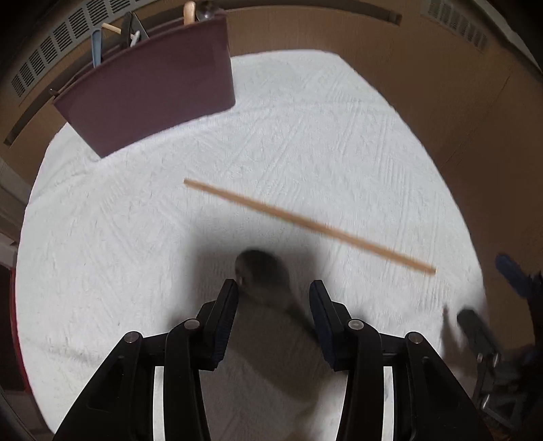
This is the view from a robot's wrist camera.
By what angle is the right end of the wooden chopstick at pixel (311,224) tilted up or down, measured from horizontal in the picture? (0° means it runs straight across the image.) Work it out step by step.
Ends: right (435,272); left (183,181)
Result: 20 degrees down.
